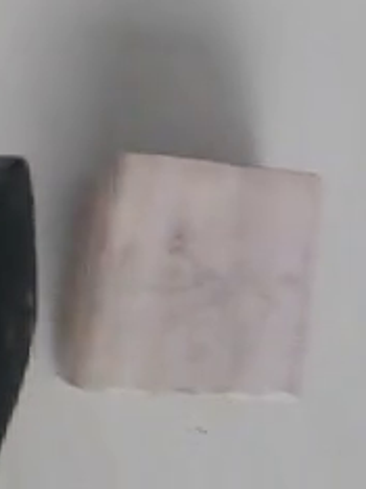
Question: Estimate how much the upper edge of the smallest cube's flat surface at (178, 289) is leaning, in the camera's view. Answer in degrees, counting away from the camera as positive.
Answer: 1

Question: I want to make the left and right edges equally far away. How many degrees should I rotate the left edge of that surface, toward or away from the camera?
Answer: turn it 13 degrees away from the camera

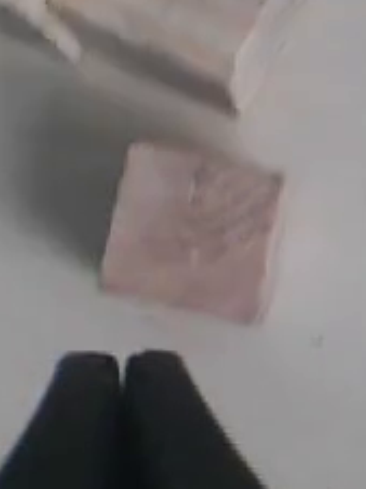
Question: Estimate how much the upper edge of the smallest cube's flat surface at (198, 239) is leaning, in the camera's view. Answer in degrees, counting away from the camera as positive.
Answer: 5

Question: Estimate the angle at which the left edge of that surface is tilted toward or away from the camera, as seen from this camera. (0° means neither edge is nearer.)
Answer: 8 degrees away

